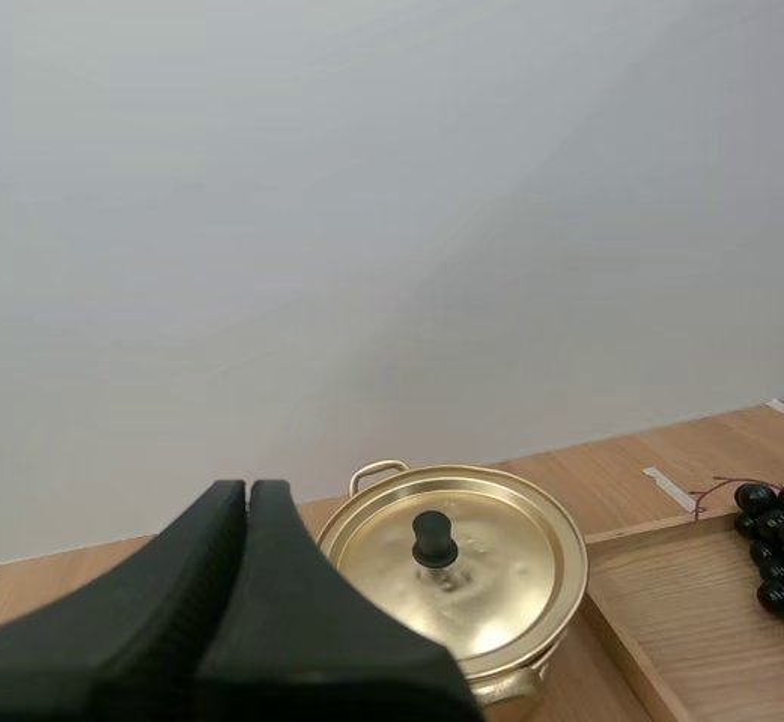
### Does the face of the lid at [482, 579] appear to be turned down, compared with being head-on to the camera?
no

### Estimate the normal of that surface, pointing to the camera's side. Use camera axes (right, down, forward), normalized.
x=-0.15, y=-0.90, z=-0.40

